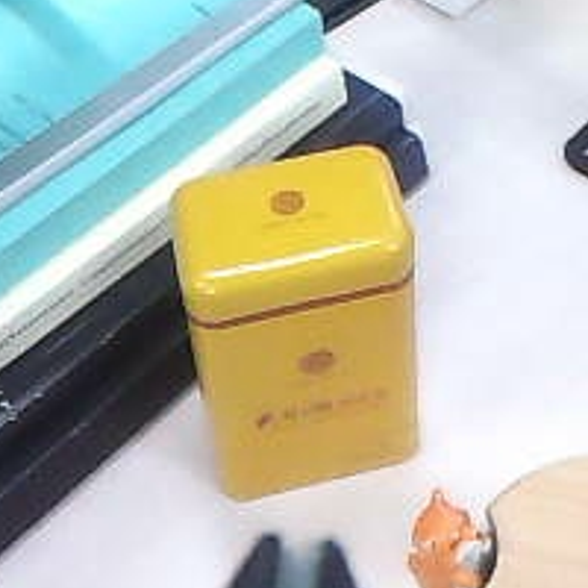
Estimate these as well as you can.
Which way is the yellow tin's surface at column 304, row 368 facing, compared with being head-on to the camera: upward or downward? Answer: down
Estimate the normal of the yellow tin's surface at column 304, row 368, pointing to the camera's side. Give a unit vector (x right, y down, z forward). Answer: x=0.18, y=0.75, z=-0.63
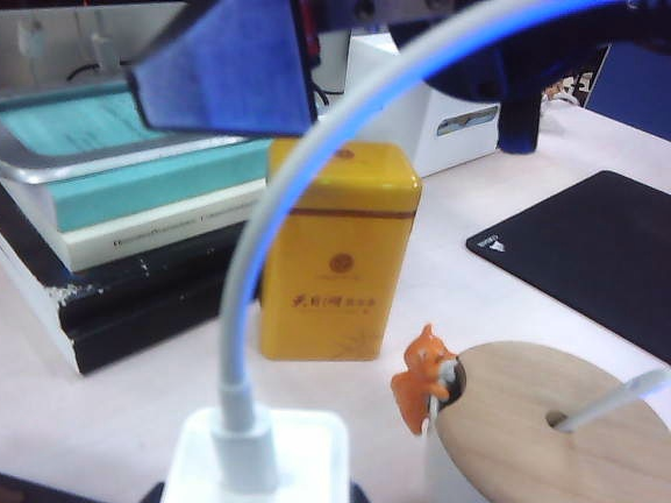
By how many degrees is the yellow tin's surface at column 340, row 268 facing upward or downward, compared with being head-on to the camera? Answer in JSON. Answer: {"direction": "down", "degrees": 37}
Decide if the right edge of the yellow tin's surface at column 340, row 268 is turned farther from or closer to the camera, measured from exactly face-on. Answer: farther
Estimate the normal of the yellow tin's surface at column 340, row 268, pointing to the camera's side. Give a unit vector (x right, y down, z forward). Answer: x=0.13, y=0.57, z=-0.81
